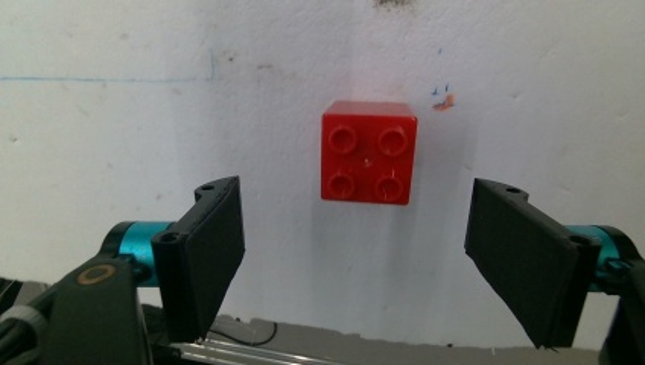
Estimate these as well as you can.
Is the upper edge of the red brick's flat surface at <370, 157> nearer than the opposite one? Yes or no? yes
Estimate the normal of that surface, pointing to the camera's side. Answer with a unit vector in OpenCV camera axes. x=-0.11, y=0.30, z=-0.95
